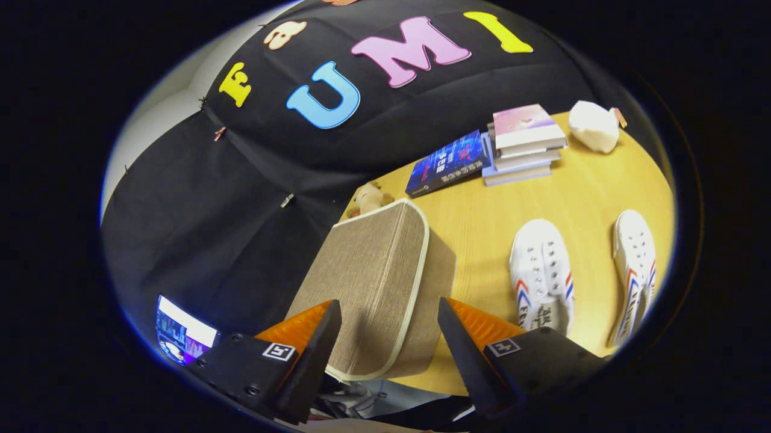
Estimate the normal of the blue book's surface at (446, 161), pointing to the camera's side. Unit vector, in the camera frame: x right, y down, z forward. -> x=-0.72, y=-0.57, z=-0.40
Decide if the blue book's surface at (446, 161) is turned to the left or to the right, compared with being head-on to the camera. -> Left
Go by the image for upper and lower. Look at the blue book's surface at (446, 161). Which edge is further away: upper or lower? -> Upper
